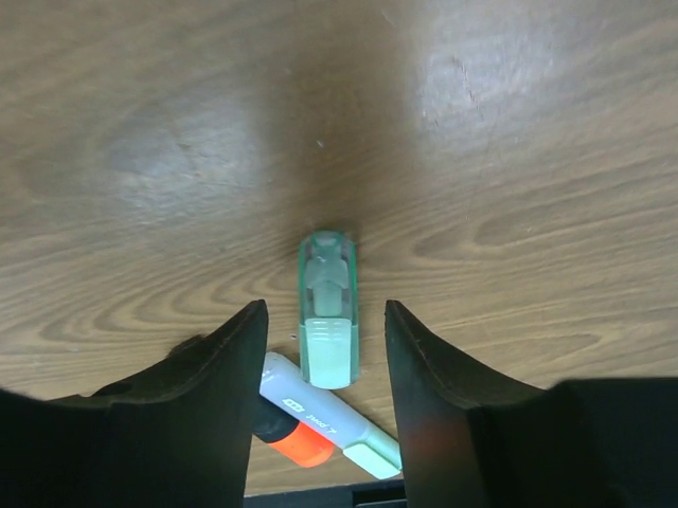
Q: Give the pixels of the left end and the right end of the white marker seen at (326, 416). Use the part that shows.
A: (256, 367) and (401, 469)
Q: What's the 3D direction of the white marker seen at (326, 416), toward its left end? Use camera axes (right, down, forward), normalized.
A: (-0.64, -0.64, -0.43)
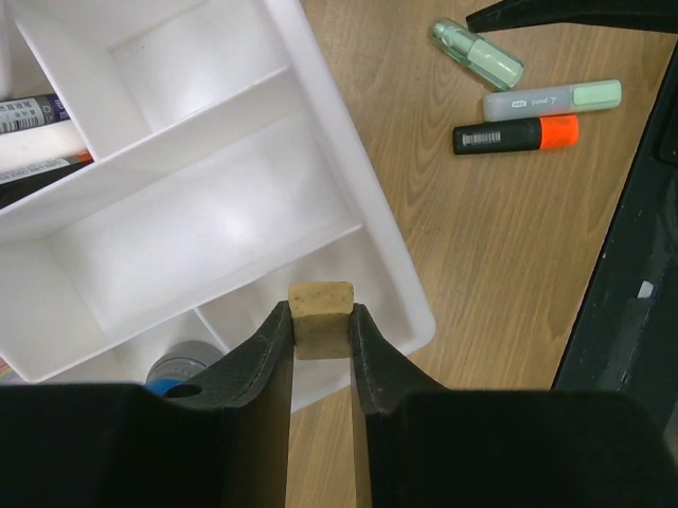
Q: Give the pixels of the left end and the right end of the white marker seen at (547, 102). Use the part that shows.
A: (483, 109) and (621, 93)
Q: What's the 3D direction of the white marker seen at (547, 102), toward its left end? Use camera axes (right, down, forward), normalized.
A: (-0.99, 0.10, 0.05)
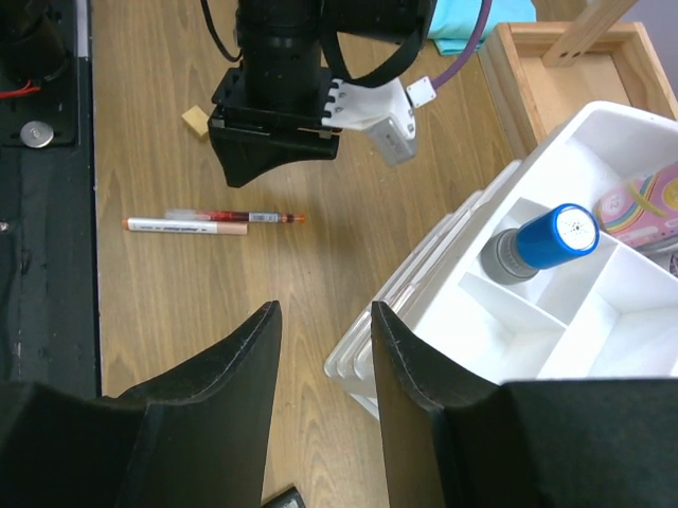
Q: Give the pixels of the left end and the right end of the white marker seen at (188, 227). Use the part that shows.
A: (123, 224) and (247, 229)
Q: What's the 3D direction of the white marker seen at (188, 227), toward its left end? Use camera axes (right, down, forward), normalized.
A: (-0.98, -0.03, -0.19)
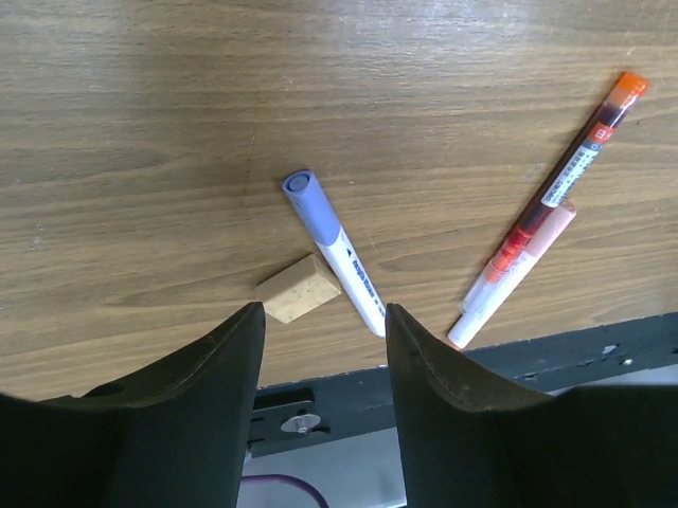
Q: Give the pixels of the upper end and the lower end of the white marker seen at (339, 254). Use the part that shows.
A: (292, 173) and (386, 335)
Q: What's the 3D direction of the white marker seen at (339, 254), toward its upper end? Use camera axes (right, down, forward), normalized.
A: (-0.33, -0.56, -0.76)
